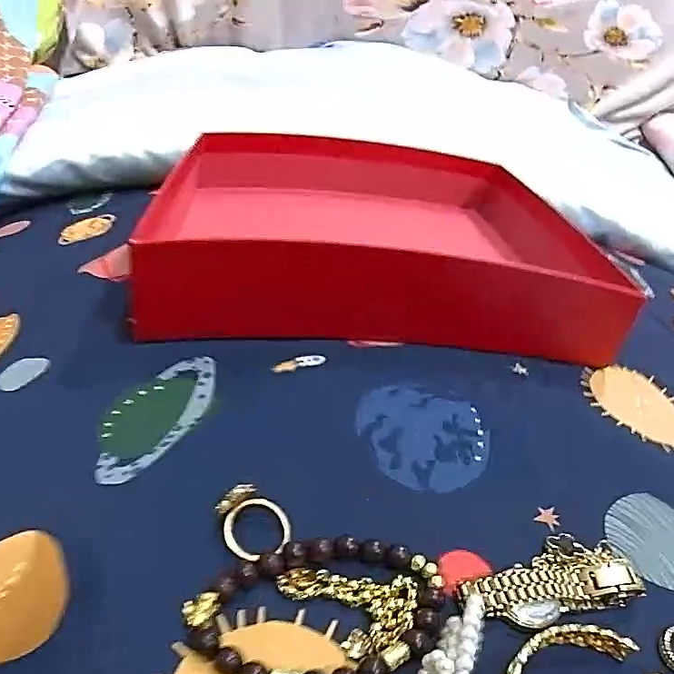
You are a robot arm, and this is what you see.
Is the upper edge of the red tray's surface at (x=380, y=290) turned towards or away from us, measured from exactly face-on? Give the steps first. Normal (right, down, forward): x=0.11, y=0.54, z=-0.83
Result: Towards us.
